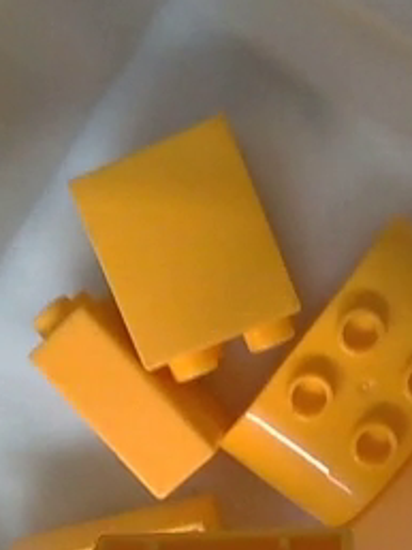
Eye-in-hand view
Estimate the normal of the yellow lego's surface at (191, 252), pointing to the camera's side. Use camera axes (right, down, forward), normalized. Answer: (-0.08, 0.03, -1.00)
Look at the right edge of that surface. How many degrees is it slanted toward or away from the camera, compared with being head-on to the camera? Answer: toward by 6°
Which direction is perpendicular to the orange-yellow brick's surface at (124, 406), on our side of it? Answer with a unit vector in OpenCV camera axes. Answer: (-0.08, 0.09, -0.99)
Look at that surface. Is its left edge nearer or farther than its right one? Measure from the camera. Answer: farther
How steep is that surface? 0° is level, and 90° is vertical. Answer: 4°
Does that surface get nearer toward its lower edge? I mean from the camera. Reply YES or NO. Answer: NO
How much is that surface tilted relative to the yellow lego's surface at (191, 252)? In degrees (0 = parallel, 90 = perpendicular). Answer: 4°
